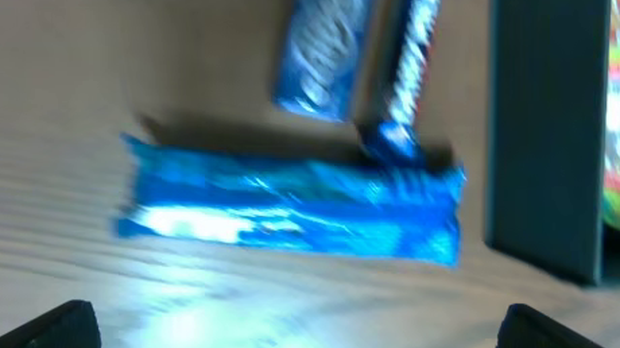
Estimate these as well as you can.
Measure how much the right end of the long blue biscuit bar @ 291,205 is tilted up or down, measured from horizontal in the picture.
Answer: Down by 6 deg
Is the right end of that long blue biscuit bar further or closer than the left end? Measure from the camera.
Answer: Further
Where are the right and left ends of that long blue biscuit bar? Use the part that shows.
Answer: 461,223 and 121,187
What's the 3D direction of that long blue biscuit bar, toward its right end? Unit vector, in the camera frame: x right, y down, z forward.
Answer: x=0.97, y=0.11, z=0.21
